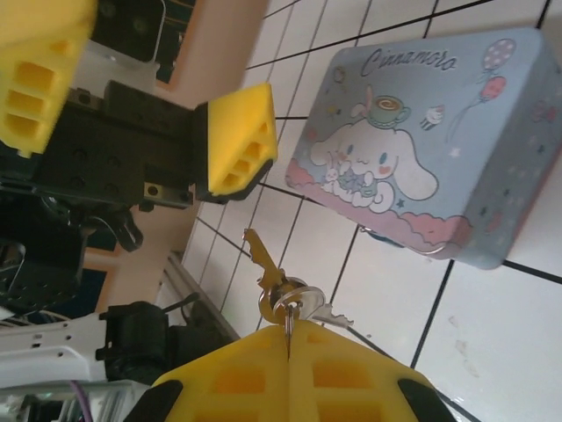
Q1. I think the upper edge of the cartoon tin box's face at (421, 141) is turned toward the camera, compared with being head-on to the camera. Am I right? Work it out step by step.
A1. Normal (right, down, forward): [-0.80, -0.23, -0.55]
Result: no

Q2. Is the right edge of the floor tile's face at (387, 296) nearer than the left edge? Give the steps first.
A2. Normal (right, down, forward): [-0.79, -0.25, -0.56]
Result: yes

